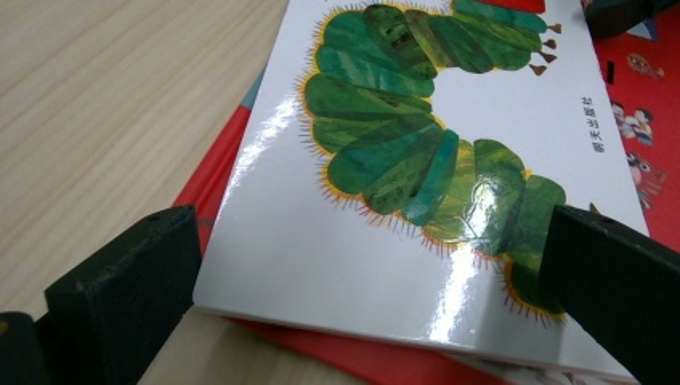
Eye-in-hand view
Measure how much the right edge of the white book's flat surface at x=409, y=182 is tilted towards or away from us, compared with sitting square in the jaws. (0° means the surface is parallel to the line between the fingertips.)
Away from us by 4 degrees.
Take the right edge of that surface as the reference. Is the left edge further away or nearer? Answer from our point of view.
Nearer.
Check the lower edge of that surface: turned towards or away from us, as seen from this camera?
Towards us.
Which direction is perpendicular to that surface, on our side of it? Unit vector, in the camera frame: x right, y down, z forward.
(0.08, -0.44, -0.90)
